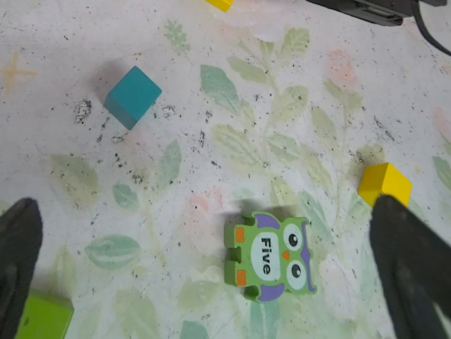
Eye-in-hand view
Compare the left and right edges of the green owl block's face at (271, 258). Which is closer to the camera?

Left.

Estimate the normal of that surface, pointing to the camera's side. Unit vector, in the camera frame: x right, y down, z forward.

[0.42, -0.14, -0.90]

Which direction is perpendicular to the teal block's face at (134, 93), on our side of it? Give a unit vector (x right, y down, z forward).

[0.40, -0.11, -0.91]

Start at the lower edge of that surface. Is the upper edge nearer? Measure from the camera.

No.

